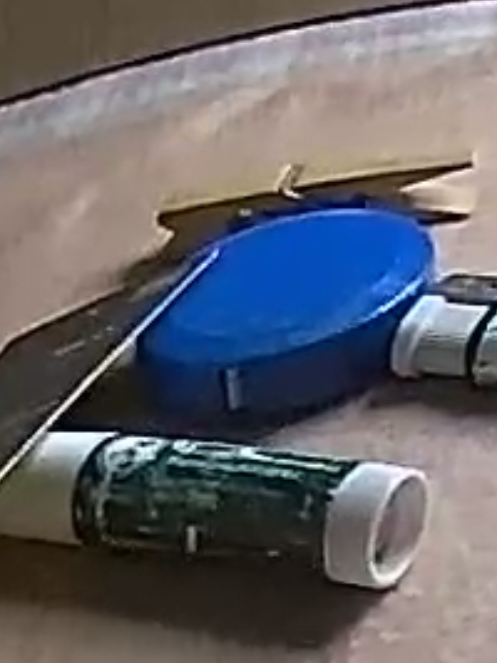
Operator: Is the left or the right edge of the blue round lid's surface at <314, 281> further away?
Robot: left
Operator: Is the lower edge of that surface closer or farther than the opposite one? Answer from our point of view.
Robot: closer
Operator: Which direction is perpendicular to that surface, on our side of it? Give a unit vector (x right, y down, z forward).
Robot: [-0.16, -0.86, -0.49]
